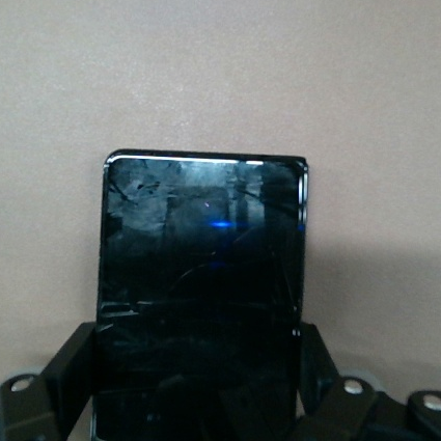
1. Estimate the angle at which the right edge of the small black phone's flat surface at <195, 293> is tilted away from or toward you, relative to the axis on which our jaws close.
0 degrees
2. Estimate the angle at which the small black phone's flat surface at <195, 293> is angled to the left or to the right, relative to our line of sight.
To the left by 4 degrees
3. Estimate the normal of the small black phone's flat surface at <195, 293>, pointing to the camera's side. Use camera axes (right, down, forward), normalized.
x=-0.01, y=0.03, z=-1.00
